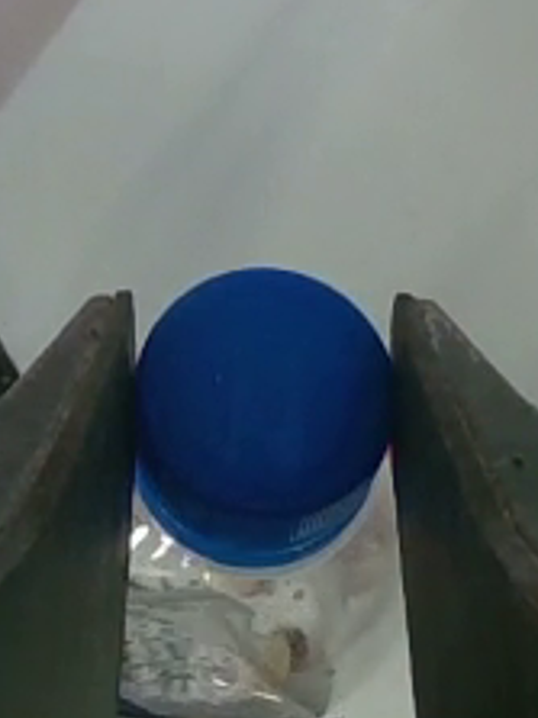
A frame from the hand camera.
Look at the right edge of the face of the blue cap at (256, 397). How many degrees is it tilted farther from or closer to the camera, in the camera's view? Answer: farther by 6°
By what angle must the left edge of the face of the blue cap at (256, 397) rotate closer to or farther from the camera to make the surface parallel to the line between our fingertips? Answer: turn it farther from the camera by 7°
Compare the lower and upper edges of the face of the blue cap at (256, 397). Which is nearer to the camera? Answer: lower
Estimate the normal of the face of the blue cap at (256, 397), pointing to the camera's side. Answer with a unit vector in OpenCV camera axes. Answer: [0.11, -0.25, -0.96]
